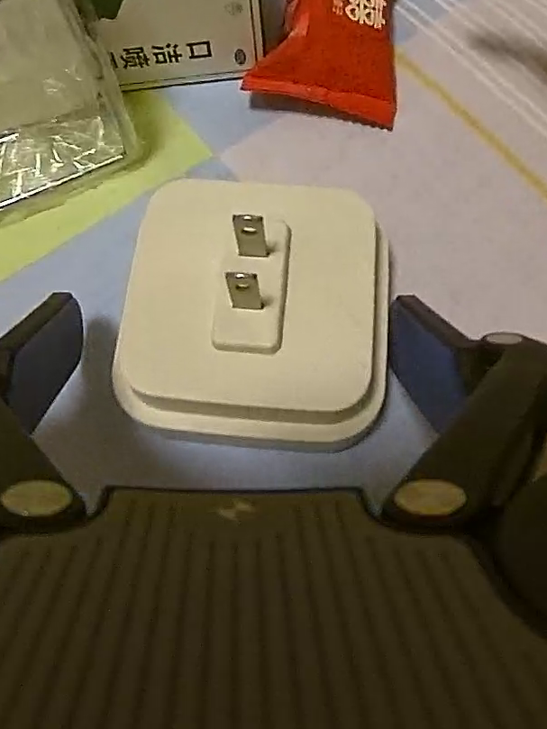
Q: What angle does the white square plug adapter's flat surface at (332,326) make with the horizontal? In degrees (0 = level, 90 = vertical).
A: 5°
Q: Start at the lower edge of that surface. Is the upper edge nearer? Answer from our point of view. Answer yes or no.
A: no
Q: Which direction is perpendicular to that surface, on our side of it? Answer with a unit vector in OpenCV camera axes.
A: x=0.07, y=-0.25, z=-0.97
